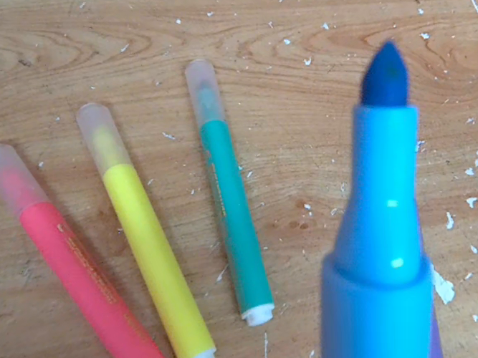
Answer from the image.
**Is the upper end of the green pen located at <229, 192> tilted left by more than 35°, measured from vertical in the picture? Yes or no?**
no

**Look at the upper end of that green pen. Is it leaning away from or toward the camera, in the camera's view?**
away

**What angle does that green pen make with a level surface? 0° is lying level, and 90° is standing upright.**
1°

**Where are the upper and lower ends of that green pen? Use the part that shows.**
<196, 59> and <261, 324>

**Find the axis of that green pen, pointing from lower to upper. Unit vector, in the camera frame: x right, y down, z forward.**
[-0.24, -0.89, 0.39]

